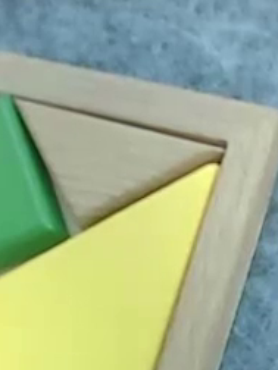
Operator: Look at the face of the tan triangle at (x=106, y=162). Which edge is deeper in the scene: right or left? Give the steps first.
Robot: Normal (right, down, forward): [-0.38, -0.43, -0.82]
Result: left
